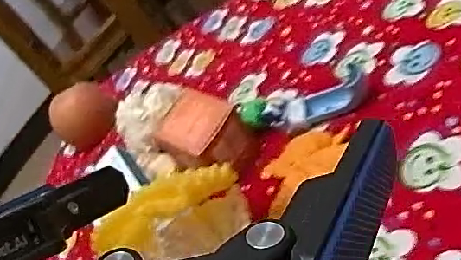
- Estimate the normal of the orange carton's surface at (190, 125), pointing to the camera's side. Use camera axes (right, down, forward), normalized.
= [-0.41, -0.58, -0.71]
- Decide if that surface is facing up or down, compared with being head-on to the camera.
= up
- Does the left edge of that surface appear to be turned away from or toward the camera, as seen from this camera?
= away from the camera
